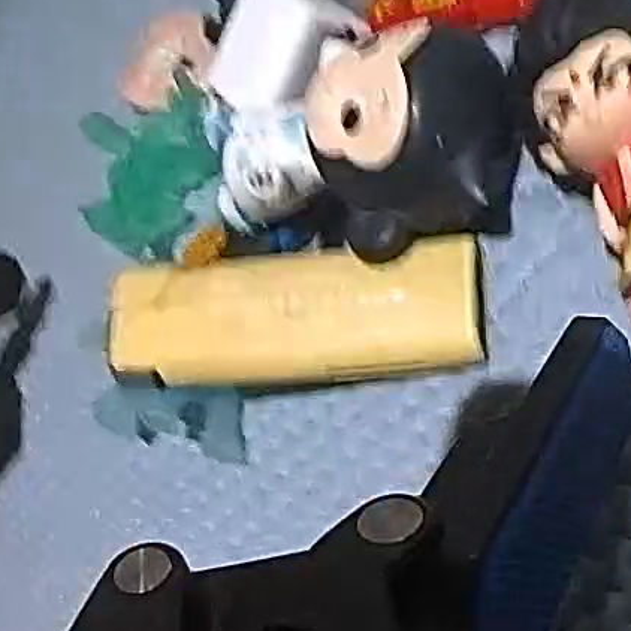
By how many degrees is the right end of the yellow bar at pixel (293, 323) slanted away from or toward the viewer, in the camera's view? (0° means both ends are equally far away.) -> 24° toward the viewer
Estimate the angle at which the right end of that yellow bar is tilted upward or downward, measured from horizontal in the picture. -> 5° upward
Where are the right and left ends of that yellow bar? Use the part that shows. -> (484, 304) and (106, 335)
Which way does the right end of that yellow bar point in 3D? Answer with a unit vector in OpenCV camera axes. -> [0.92, -0.10, -0.37]
